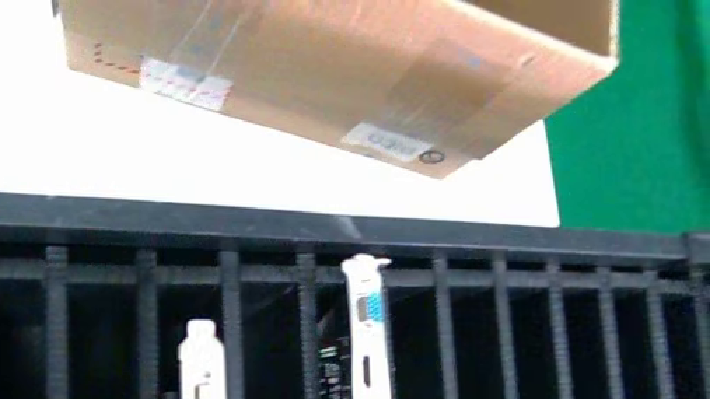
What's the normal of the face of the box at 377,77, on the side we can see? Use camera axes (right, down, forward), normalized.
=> x=-0.13, y=0.89, z=-0.44
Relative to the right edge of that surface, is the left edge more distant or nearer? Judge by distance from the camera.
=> more distant
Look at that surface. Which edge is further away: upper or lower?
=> lower
